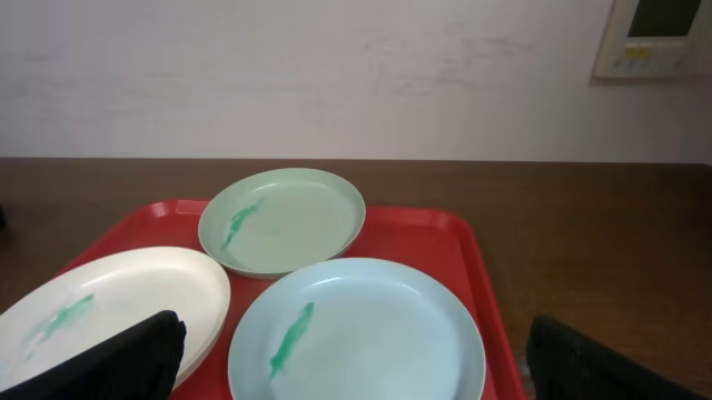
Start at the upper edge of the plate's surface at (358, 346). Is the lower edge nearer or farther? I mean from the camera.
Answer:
Nearer.
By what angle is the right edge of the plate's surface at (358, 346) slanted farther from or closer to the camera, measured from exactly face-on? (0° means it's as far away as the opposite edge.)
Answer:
1° closer.
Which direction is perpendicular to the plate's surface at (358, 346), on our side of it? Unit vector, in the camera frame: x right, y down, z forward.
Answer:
(-0.02, -0.84, -0.54)
